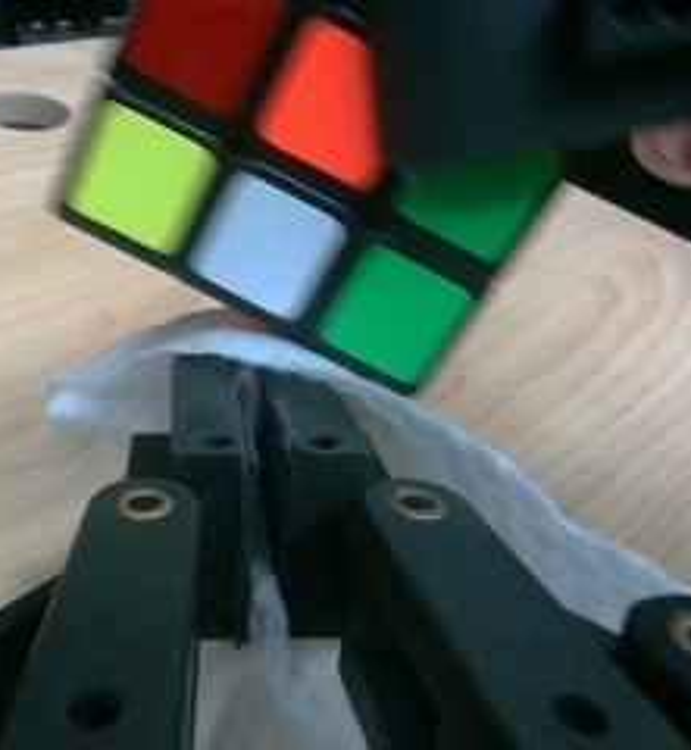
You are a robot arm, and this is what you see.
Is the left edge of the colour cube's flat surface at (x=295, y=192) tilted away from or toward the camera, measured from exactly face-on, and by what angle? 0°
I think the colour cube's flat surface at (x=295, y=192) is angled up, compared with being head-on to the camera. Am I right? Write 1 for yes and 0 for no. 0
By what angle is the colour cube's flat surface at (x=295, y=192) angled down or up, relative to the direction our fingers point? 7° down
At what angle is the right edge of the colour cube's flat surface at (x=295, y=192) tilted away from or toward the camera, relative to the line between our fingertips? 9° toward
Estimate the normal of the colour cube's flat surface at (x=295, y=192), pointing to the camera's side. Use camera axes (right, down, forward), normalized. (0.06, 0.40, -0.91)
